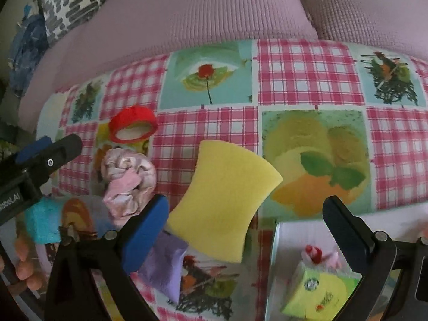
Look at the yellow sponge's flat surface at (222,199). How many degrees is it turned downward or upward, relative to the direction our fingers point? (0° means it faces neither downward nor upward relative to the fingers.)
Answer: upward by 27°
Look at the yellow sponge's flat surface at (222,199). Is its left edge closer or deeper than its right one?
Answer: deeper
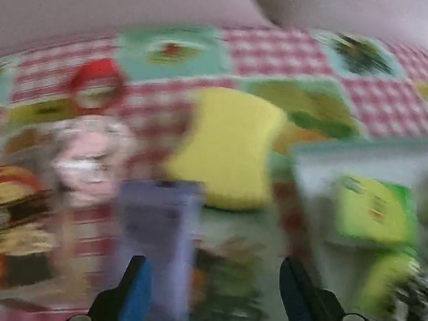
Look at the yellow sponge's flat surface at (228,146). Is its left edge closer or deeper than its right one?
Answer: closer
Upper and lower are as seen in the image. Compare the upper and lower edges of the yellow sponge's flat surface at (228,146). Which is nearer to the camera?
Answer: the lower edge
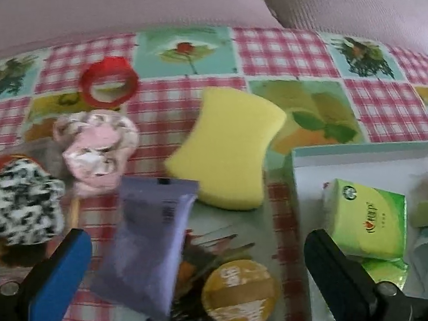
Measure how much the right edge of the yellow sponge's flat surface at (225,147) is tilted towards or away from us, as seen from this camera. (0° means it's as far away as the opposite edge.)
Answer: away from us by 6°
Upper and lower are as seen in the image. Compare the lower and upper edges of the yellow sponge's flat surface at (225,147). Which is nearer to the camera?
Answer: the lower edge
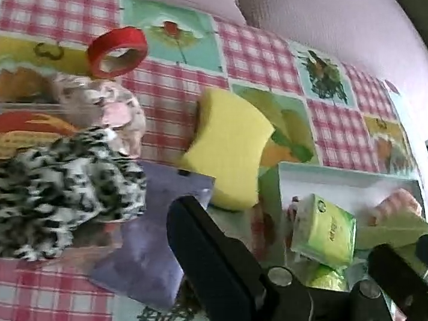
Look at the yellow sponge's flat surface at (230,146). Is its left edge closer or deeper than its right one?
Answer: closer
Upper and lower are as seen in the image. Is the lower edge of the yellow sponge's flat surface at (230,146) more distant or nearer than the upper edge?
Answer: nearer
